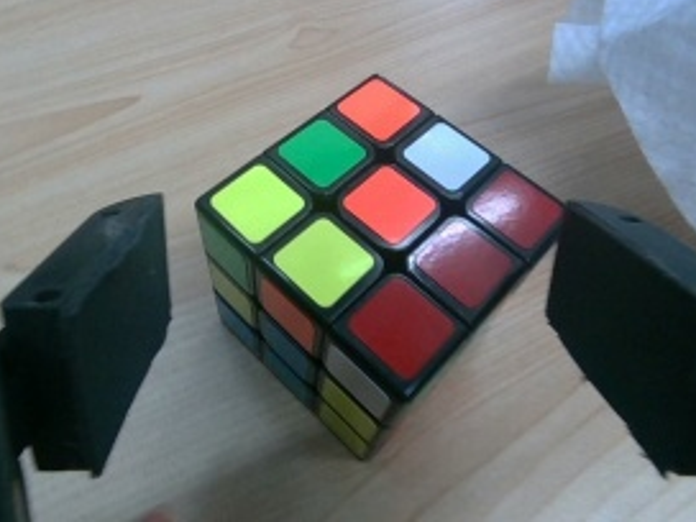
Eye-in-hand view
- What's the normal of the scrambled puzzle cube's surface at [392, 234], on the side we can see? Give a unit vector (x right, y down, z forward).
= [0.10, -0.46, -0.88]
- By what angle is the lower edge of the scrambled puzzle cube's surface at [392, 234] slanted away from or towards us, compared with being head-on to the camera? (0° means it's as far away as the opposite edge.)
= towards us by 30°
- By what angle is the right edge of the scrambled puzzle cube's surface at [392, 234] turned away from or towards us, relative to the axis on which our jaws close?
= away from us by 2°
